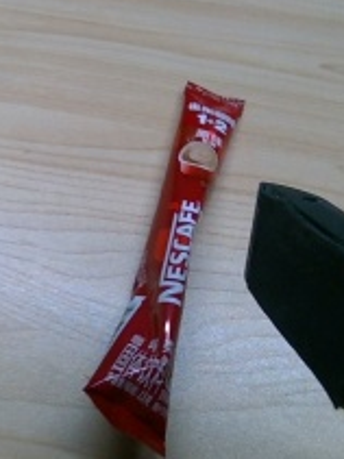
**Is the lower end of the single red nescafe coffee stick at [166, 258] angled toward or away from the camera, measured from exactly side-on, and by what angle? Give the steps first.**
Ends: lower [116, 437]; upper [213, 87]
Axis, upper to lower (right, down, forward): (-0.22, 0.78, -0.59)
Result: 38 deg toward

